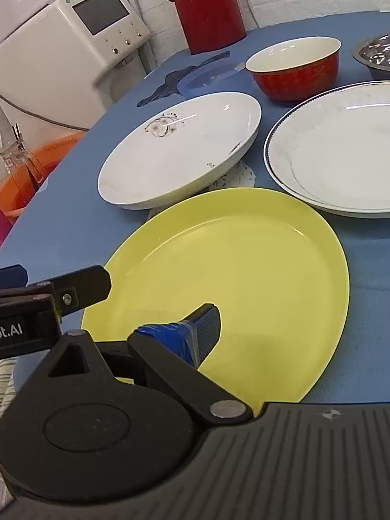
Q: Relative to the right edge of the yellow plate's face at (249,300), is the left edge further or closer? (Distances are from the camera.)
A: further
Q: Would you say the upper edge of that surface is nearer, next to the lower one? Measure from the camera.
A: nope
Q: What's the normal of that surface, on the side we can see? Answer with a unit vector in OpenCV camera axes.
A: [-0.45, -0.59, -0.67]
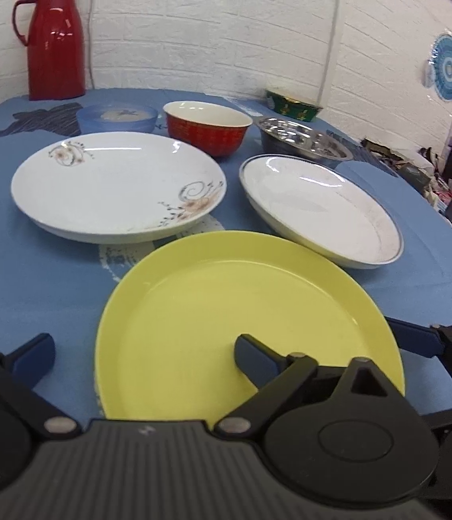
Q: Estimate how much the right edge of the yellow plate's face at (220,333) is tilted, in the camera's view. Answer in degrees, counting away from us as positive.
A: 17
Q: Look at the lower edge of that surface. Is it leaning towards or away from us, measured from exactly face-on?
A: towards
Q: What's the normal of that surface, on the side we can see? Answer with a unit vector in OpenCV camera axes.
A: [0.24, -0.71, -0.67]
